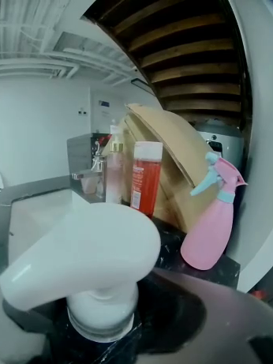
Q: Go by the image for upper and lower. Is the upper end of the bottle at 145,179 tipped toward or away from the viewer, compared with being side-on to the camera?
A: Toward.
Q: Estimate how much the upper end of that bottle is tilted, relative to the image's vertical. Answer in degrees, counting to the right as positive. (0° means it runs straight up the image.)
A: 6
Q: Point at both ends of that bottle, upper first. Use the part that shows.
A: 148,141 and 141,215
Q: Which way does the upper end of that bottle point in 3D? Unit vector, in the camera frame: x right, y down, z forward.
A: [0.08, -0.97, -0.21]
